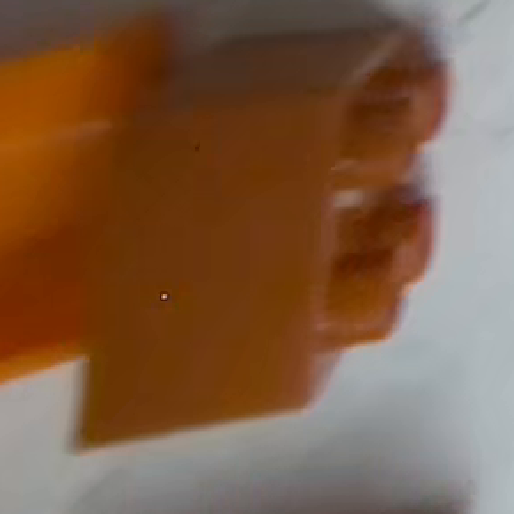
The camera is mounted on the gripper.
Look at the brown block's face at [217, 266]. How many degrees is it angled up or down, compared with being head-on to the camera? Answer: 18° down
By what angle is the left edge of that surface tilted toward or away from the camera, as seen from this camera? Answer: 17° away from the camera
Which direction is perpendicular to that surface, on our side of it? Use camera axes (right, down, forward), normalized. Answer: [-0.26, 0.30, -0.92]
